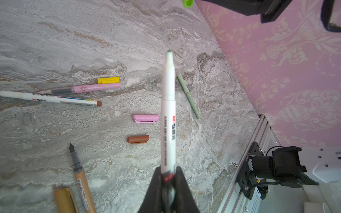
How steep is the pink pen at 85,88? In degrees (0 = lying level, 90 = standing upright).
0°
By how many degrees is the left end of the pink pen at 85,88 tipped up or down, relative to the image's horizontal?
down by 6°
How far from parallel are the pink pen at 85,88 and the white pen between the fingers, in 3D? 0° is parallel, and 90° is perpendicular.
79°
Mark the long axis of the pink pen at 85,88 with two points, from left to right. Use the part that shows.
38,93 and 121,84
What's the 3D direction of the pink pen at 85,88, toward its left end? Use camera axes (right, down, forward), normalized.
[-0.77, 0.20, -0.60]
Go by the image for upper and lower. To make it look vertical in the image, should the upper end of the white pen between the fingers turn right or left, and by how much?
0°
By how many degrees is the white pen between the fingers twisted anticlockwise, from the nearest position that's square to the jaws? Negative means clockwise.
0
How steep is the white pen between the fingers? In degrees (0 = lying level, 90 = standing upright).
19°
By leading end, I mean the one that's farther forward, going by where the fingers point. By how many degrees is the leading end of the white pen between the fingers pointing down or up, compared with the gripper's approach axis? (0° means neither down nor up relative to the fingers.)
up by 64°
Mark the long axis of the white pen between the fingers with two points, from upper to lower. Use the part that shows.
168,50 and 168,212
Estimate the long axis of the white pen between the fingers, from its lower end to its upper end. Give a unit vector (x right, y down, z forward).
[0.00, -1.00, -0.02]
